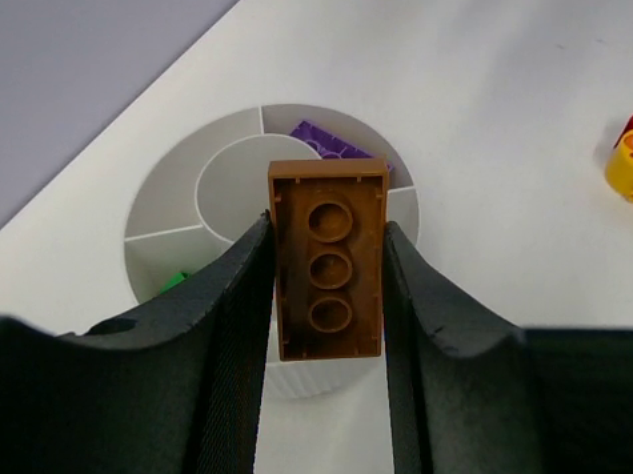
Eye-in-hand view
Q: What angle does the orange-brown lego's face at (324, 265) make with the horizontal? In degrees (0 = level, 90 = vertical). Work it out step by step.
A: Normal (right, down, forward): [-0.02, 0.46, -0.89]
Up: [-0.11, -0.47, -0.87]
Result: 56°
